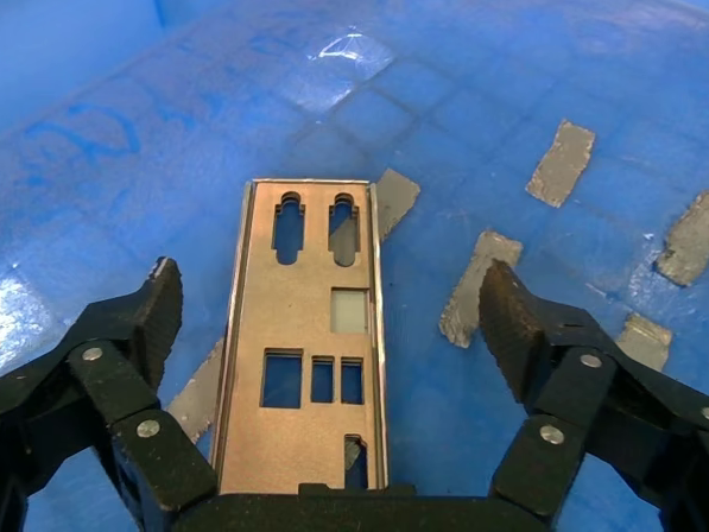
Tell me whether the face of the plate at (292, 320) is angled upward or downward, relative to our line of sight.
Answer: up
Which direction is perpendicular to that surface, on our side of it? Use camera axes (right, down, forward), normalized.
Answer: x=0.06, y=-0.52, z=-0.85
